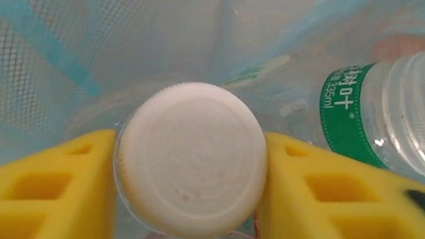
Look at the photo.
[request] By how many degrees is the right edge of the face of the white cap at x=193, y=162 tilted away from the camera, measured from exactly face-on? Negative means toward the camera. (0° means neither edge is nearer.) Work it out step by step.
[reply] Normal (right, down, forward): (0.16, -0.06, -0.99)
Result: 6
